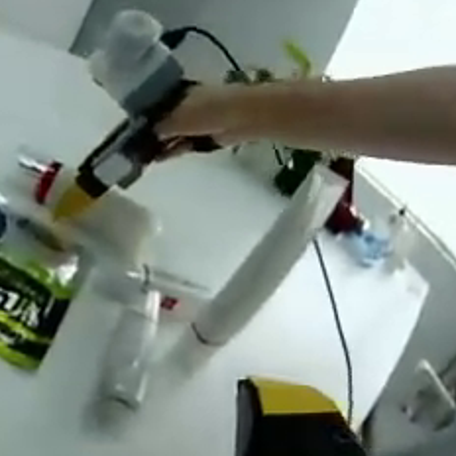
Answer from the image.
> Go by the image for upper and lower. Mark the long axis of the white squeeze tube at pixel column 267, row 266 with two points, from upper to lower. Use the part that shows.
column 333, row 170 and column 190, row 353
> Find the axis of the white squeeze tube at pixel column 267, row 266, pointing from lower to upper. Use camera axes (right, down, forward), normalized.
[0.57, -0.77, -0.30]
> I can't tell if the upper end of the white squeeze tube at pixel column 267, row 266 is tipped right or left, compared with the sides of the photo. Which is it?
Right
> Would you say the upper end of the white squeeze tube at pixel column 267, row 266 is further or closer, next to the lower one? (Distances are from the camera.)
Closer
